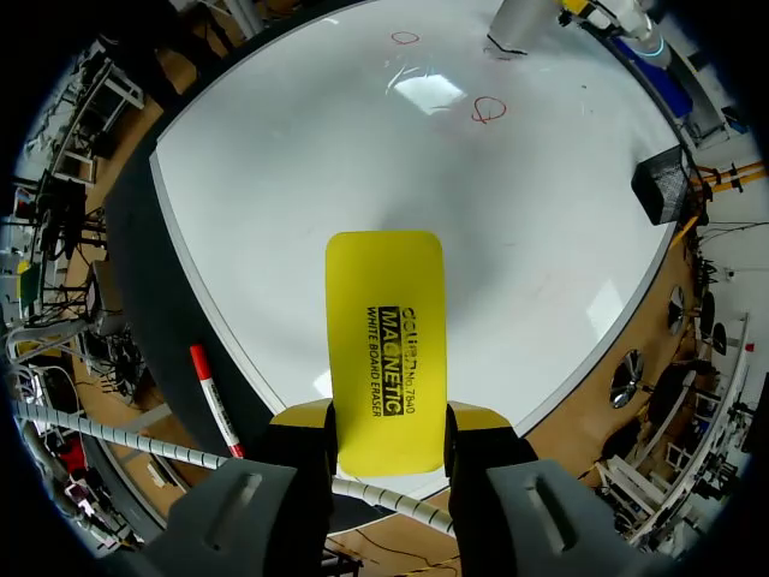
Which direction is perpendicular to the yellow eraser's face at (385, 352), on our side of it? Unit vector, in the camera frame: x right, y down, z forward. x=0.04, y=-0.12, z=-0.99
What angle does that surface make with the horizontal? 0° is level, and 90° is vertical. 9°
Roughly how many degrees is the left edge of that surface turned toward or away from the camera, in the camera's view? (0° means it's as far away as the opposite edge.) toward by 2°
